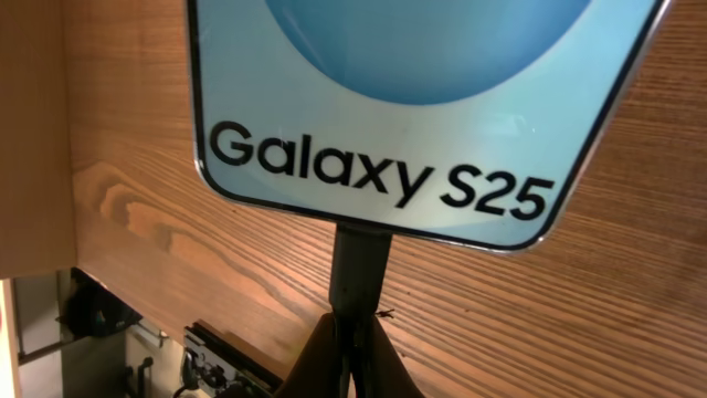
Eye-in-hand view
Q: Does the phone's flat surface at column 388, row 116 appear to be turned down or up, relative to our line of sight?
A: down
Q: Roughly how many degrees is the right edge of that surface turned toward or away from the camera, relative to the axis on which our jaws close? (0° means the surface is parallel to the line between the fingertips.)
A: toward by 6 degrees
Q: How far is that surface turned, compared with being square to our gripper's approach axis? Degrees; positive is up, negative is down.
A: 0
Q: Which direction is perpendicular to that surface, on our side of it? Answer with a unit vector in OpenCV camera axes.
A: x=-0.10, y=0.42, z=-0.90
